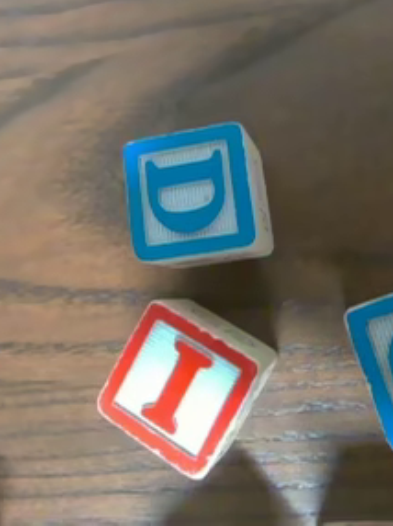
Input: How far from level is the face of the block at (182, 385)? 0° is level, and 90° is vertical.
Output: 1 degree
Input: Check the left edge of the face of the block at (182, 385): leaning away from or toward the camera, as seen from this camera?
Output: away
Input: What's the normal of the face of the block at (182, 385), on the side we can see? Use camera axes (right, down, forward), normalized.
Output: [-0.24, -0.07, -0.97]
